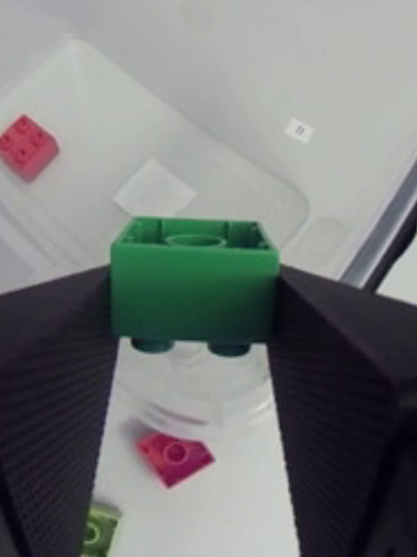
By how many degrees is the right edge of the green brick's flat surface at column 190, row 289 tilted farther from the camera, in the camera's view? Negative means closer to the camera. -2
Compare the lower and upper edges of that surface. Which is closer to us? the upper edge
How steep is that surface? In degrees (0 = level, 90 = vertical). 31 degrees
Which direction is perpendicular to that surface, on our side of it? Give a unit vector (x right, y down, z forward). x=0.00, y=0.29, z=-0.96
